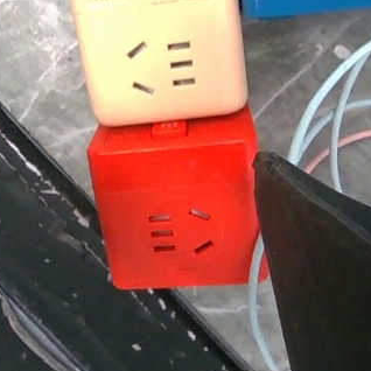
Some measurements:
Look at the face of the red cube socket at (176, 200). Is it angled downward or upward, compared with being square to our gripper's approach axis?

upward

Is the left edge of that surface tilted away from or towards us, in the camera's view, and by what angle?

away from us by 3 degrees

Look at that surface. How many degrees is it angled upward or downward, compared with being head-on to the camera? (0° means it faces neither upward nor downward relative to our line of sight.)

downward by 30 degrees

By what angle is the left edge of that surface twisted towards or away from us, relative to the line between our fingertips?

away from us by 6 degrees

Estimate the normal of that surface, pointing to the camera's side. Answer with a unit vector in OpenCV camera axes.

(-0.02, 0.47, -0.88)

